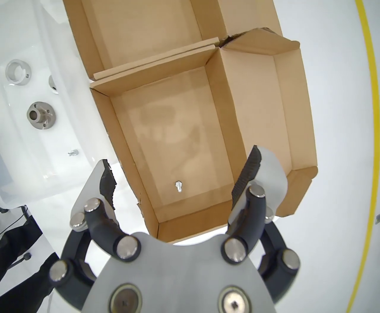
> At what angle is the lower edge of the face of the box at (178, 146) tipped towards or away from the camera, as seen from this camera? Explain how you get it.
Normal (right, down, forward): x=0.11, y=0.20, z=-0.97
Result: 8 degrees away
